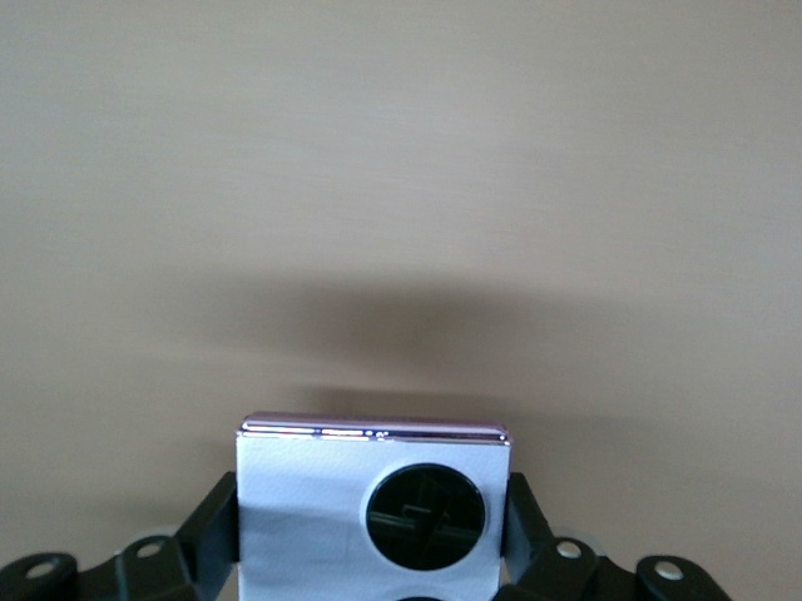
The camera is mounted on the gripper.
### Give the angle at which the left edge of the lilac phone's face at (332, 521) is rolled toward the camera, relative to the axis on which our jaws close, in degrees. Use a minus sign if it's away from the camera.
-2

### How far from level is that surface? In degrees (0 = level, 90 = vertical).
3 deg

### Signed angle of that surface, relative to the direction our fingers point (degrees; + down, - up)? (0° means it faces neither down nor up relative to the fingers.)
1

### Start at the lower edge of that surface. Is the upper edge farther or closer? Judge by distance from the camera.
closer

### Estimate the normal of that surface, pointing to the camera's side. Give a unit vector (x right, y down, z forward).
x=-0.04, y=0.09, z=-0.99

